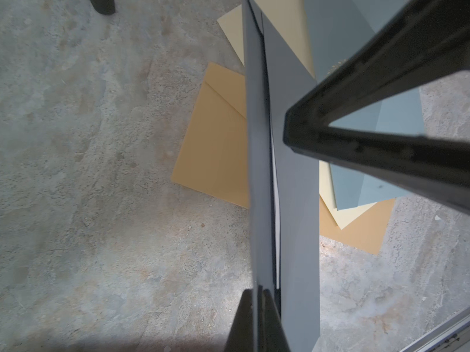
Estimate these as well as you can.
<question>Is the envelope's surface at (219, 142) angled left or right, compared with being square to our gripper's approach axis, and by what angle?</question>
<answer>right by 7 degrees</answer>
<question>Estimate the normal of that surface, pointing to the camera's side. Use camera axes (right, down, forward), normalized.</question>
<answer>(-0.01, -0.01, -1.00)</answer>
